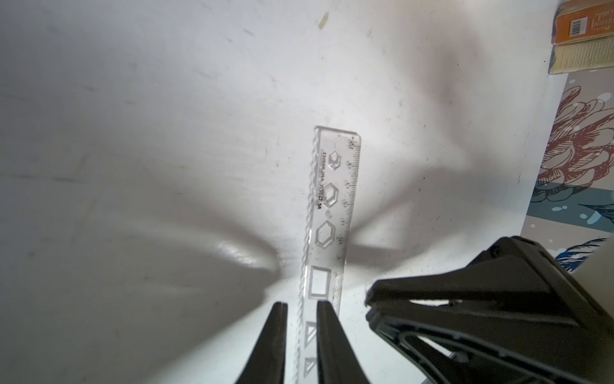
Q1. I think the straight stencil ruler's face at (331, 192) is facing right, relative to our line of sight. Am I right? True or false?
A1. true

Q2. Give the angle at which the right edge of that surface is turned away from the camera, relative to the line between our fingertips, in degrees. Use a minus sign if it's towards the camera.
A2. 34

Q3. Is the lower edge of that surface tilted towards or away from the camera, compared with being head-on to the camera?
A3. away

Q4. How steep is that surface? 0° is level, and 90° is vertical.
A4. 2 degrees

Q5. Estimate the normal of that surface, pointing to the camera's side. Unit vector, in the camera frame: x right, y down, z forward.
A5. x=0.57, y=0.27, z=-0.78

